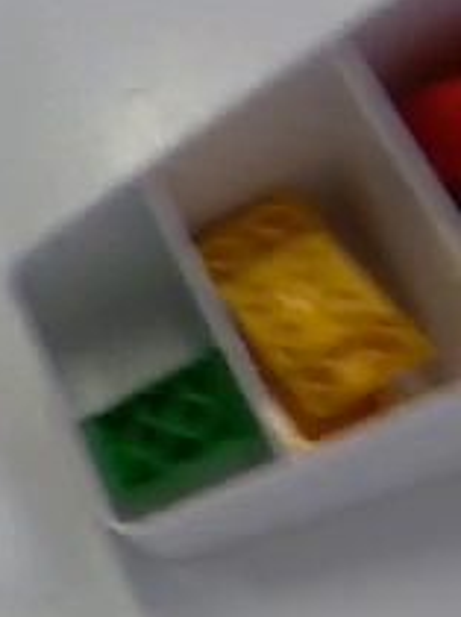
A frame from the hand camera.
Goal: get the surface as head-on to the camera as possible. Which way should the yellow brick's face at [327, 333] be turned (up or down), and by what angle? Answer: Turn it down by 13°
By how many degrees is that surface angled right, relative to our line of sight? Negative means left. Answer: -5
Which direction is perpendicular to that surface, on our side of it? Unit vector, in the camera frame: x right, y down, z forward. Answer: x=-0.15, y=-0.25, z=-0.96
